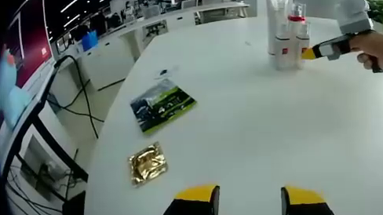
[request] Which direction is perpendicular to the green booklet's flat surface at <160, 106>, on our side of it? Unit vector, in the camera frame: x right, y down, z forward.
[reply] (-0.28, -0.76, -0.59)
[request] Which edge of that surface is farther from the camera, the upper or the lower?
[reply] Upper
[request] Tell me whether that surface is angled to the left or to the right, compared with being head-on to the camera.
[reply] Left
